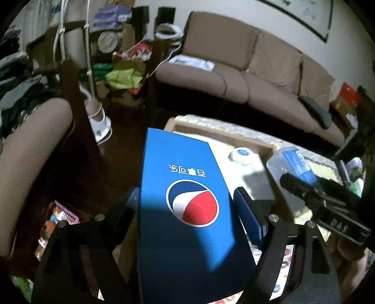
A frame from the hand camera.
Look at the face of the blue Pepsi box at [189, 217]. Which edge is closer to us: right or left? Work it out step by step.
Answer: Normal (right, down, forward): (0.30, -0.77, -0.56)
Result: left
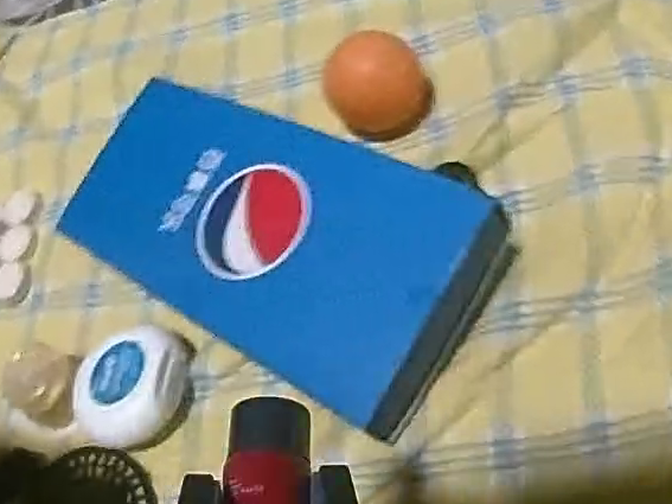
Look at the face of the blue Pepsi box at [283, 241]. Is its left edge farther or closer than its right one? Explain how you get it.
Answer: Normal (right, down, forward): (-0.40, -0.40, -0.82)
Result: farther
